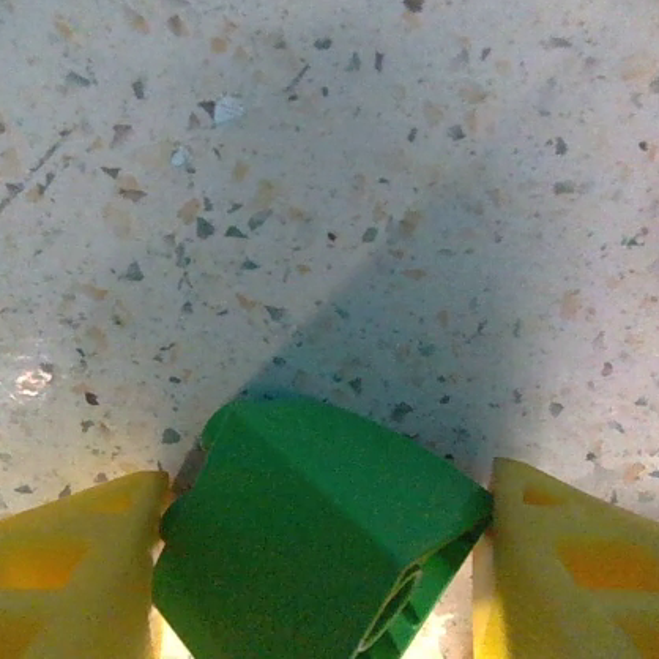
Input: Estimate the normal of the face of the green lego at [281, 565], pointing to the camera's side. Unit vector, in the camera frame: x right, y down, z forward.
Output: (-0.41, -0.07, -0.91)
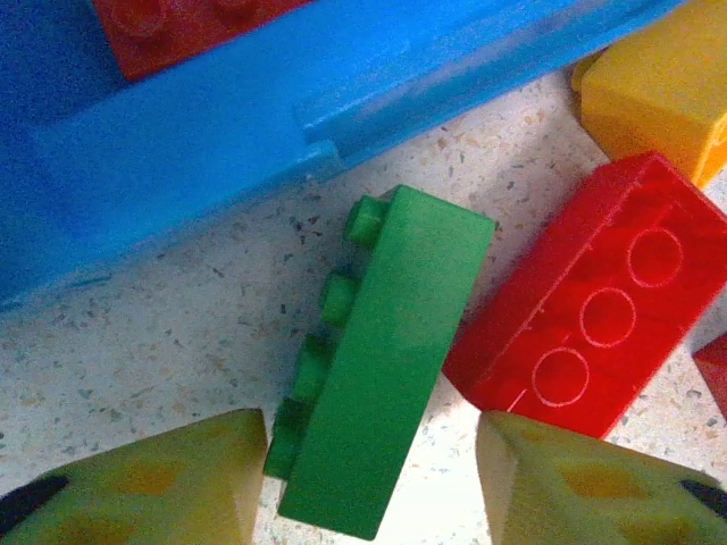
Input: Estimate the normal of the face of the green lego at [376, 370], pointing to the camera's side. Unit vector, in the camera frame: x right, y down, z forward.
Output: (0.11, 0.13, -0.99)
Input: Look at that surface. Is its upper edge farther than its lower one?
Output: nope
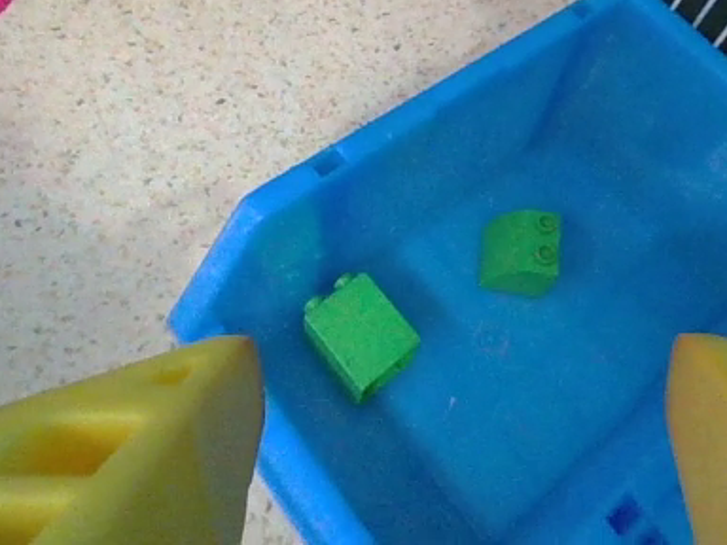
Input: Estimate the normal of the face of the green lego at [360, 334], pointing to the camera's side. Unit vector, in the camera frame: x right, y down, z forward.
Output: (0.10, -0.39, -0.91)
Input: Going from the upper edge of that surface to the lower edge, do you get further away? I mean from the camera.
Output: nope
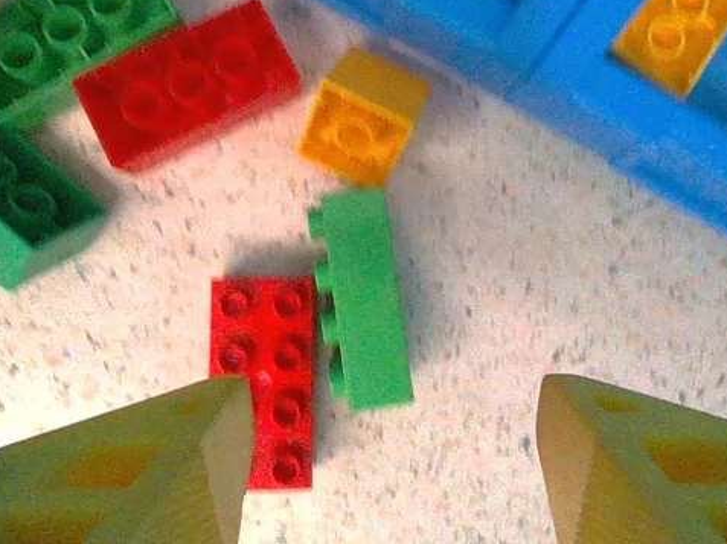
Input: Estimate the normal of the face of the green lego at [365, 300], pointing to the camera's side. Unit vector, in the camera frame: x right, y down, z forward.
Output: (0.05, 0.02, -1.00)
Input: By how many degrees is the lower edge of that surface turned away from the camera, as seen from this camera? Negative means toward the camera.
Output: 4
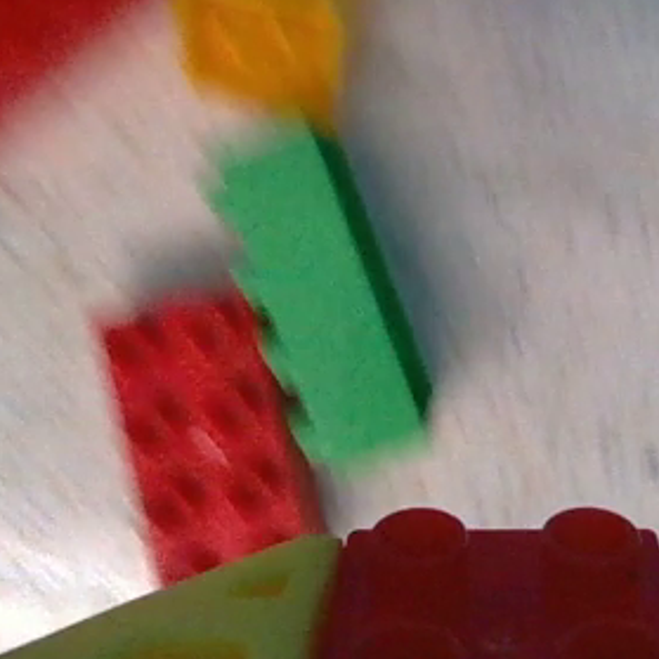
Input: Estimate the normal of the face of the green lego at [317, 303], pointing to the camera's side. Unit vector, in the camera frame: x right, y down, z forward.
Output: (-0.16, 0.14, -0.98)
